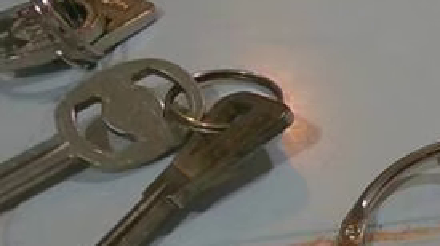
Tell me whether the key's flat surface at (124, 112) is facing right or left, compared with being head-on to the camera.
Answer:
Left.
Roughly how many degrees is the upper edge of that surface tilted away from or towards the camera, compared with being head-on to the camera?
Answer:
Away from the camera by 40 degrees.
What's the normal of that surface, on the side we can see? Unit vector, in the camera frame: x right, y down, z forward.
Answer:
(-0.18, -0.61, -0.77)
